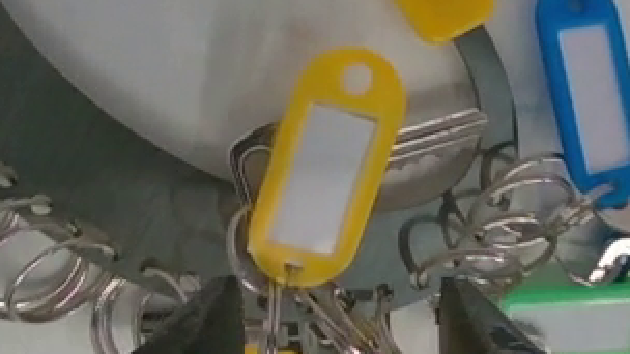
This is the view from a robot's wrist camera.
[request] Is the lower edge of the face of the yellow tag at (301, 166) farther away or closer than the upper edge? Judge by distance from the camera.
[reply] Farther away.
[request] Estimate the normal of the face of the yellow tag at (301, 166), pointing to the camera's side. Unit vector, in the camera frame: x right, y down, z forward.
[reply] x=0.13, y=0.28, z=-0.95
